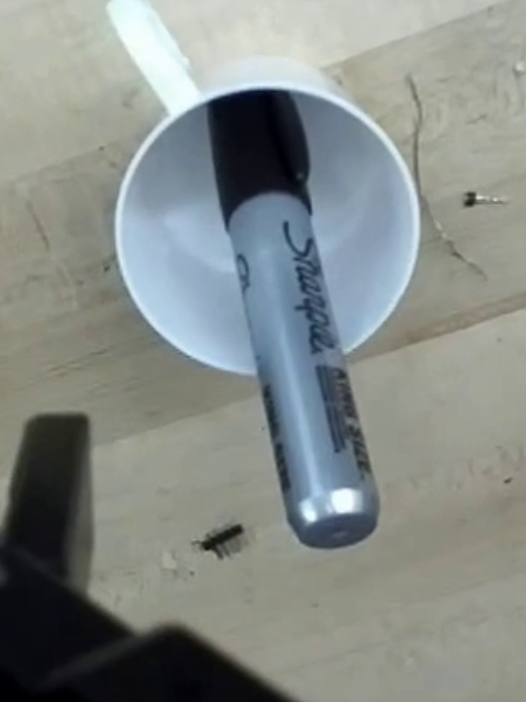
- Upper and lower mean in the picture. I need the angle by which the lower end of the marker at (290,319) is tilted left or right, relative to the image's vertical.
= 12 degrees right
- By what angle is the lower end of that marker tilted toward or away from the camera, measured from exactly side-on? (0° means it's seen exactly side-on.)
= 35 degrees toward the camera
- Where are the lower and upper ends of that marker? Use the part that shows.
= (339,546) and (241,92)
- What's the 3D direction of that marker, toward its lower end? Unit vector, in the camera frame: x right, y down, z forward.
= (0.16, 0.83, -0.54)
